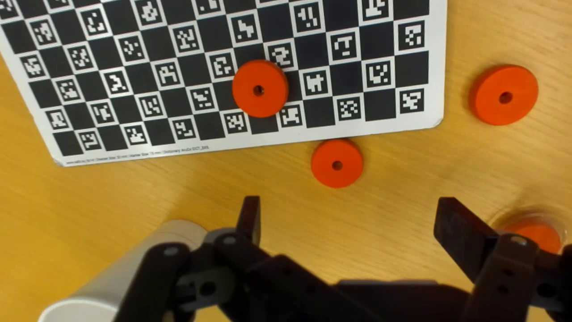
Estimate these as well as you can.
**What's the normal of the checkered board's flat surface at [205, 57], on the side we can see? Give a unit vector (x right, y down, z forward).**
x=-0.14, y=0.42, z=-0.90

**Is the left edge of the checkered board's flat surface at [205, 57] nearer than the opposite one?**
No.

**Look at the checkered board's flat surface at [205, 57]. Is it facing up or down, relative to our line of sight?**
Down.

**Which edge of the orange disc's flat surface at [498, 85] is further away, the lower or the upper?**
Lower.

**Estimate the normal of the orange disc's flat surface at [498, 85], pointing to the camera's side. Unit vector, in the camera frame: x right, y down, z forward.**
x=-0.13, y=0.35, z=-0.93

